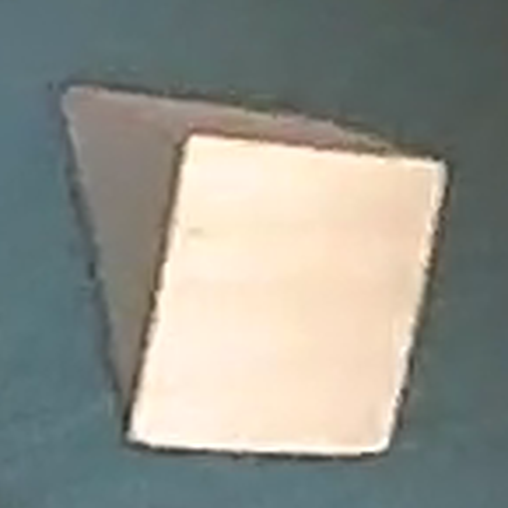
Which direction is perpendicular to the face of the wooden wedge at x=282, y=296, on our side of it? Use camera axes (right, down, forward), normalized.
(0.49, 0.23, -0.84)
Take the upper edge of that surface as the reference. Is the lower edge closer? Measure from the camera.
Nope.
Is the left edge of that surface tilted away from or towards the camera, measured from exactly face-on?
Towards.
